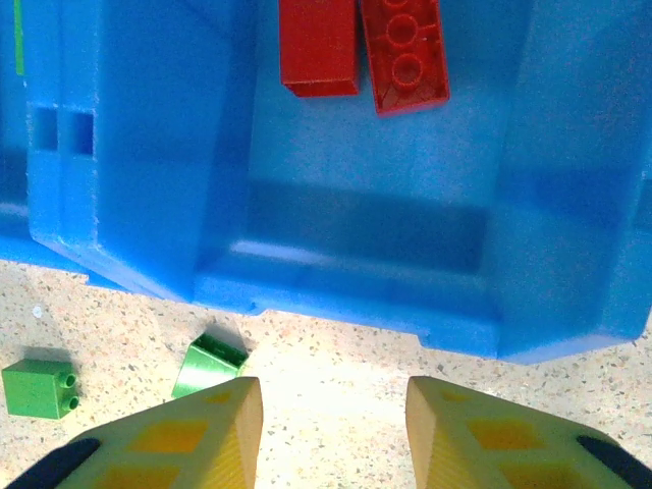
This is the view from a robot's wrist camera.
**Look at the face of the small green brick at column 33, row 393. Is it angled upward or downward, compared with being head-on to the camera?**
downward

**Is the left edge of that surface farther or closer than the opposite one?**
farther

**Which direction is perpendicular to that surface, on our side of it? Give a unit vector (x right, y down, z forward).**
x=-0.18, y=0.15, z=-0.97

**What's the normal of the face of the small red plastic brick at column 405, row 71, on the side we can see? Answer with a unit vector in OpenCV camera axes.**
x=-0.16, y=0.15, z=-0.98

